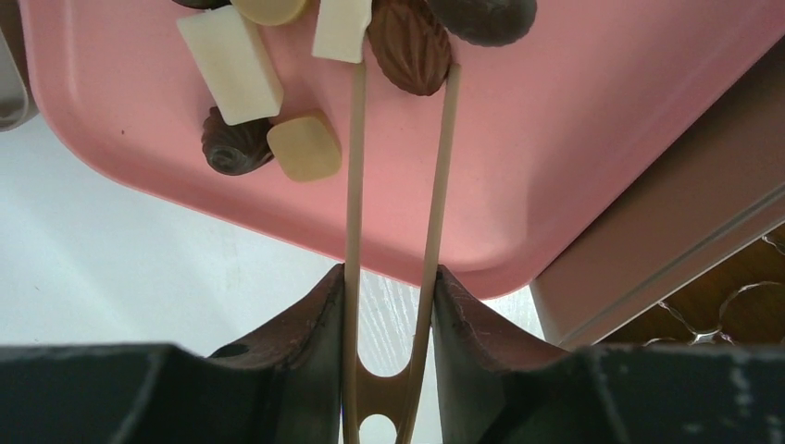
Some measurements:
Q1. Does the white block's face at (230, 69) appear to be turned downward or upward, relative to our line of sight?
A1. Downward.

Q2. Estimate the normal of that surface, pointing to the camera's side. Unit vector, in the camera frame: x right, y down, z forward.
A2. [-0.01, 0.61, -0.79]

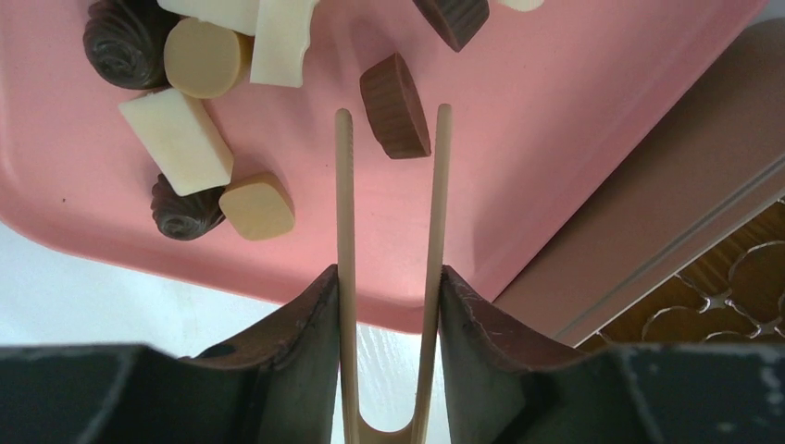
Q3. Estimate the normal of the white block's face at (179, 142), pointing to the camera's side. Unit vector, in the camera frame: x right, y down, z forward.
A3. [0.12, 0.60, -0.79]

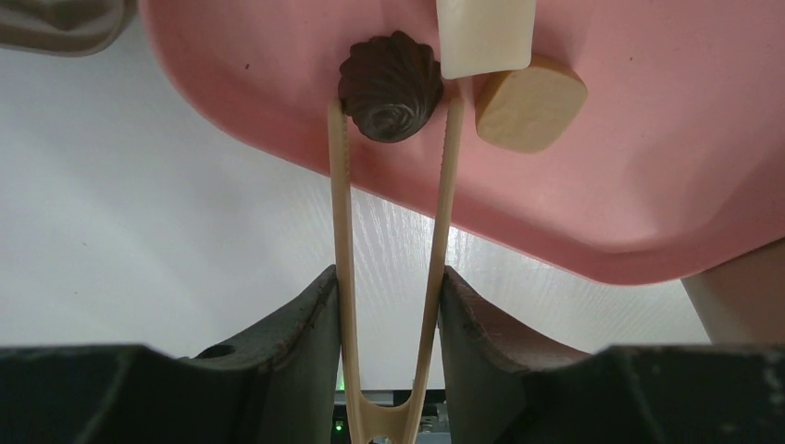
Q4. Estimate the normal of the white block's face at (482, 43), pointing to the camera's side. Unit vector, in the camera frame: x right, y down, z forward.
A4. [0.00, 0.78, -0.63]

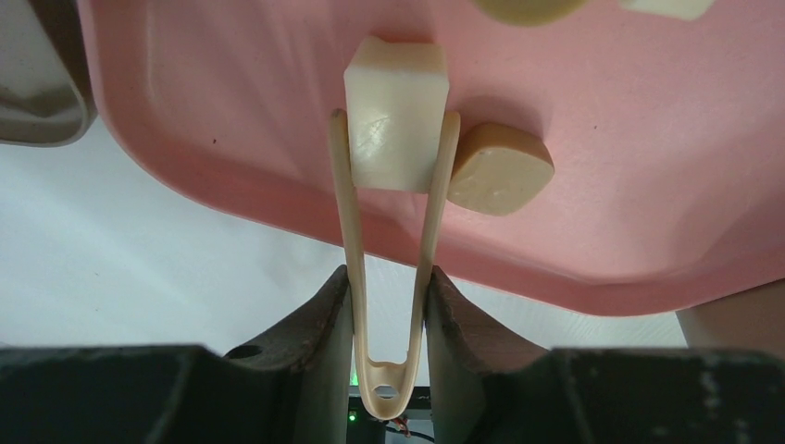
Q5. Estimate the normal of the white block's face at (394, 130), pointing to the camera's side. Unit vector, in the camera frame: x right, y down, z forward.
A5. [-0.11, 0.70, -0.71]

